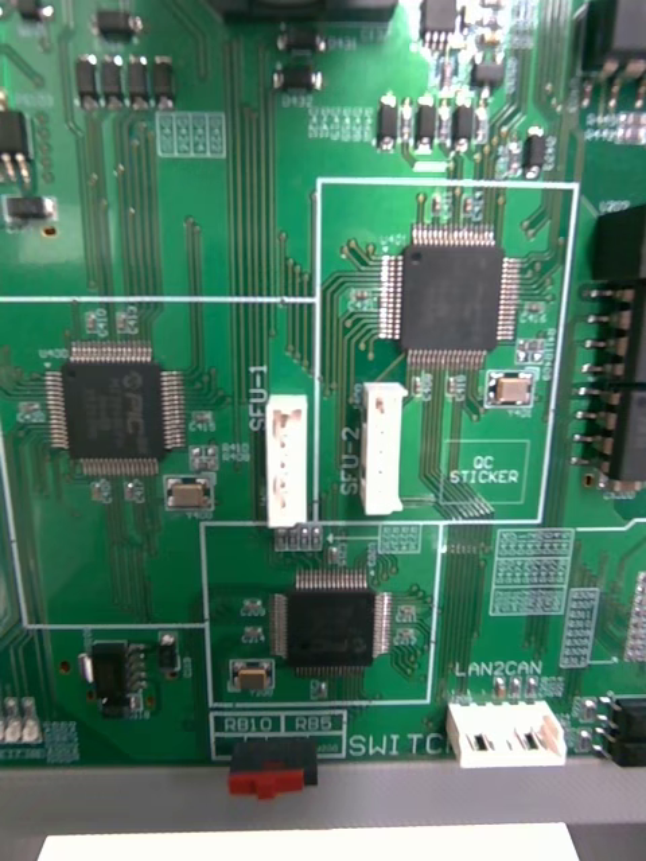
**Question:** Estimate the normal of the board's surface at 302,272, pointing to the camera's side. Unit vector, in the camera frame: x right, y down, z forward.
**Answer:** (0.05, 0.24, -0.97)

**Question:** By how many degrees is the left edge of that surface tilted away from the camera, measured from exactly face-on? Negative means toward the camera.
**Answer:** 0

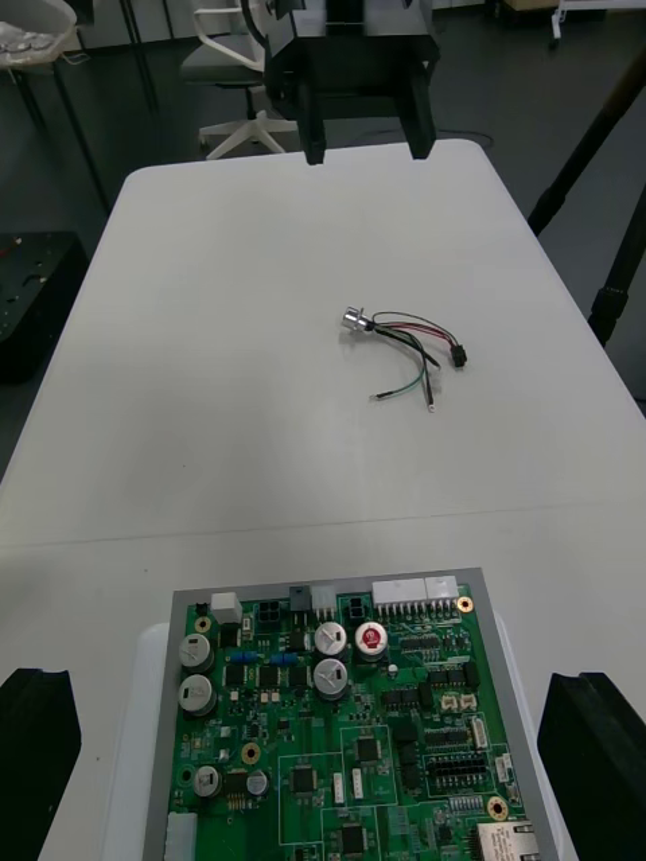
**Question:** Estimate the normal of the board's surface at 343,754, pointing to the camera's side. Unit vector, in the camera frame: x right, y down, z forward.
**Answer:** (-0.07, -0.61, -0.79)

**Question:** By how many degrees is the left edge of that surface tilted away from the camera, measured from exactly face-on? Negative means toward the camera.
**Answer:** 2

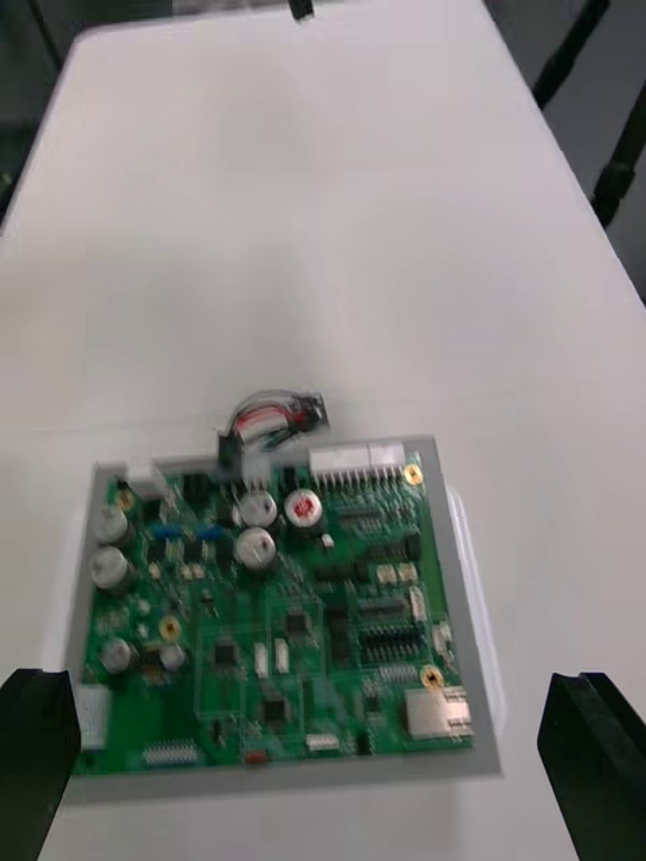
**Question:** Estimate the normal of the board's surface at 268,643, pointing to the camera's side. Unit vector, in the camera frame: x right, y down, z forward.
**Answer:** (-0.07, -0.49, -0.87)

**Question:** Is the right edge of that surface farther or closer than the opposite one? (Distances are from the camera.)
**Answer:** closer

